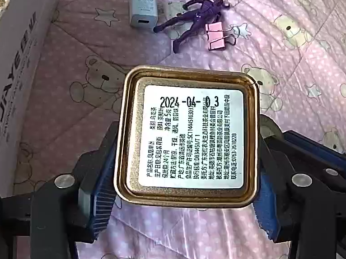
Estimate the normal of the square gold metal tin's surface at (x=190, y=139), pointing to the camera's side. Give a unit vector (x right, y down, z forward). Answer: [0.08, -0.15, -0.99]
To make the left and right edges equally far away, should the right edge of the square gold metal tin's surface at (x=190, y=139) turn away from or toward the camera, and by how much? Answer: turn it toward the camera by 8°
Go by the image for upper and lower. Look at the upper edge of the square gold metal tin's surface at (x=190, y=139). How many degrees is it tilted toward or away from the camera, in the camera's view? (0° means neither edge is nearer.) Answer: away by 7°
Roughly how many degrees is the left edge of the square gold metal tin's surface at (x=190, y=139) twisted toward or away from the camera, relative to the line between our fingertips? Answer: toward by 6°
